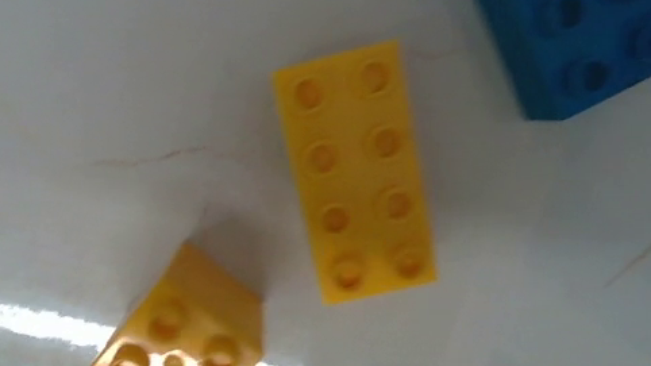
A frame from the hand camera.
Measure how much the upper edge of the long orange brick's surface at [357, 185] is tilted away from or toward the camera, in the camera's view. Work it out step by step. Normal (right, down, forward): (0.10, 0.10, -0.99)
Result: Toward the camera by 6°.
